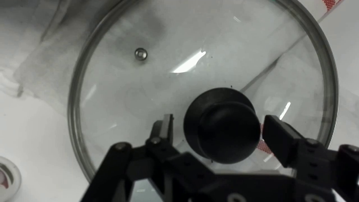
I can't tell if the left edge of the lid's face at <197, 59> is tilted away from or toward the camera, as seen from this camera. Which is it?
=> toward the camera
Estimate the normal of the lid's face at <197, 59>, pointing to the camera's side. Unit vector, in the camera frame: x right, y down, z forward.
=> [0.10, 0.16, -0.98]
